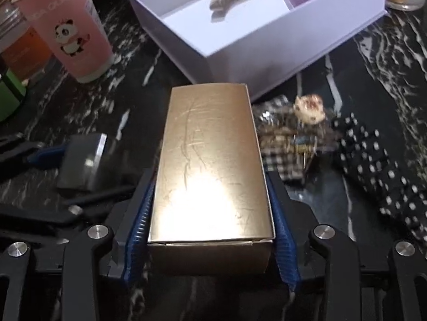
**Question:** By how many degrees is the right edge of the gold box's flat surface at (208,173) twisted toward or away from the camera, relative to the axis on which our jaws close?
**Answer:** Toward by 3°

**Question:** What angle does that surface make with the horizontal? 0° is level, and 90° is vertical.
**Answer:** 12°

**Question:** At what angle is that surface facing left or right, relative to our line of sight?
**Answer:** Left by 4°

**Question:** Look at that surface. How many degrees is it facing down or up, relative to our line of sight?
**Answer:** Up by 32°

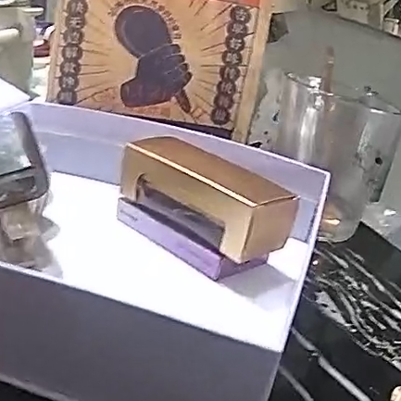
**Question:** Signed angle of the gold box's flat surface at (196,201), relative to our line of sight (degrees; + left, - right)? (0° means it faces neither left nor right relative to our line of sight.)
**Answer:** 41

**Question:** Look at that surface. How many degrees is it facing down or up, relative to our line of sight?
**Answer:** Down by 10°

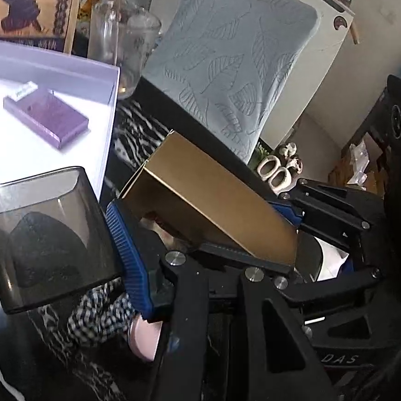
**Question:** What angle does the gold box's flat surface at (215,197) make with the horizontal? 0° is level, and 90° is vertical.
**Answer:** 10°

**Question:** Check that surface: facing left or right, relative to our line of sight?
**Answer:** Right

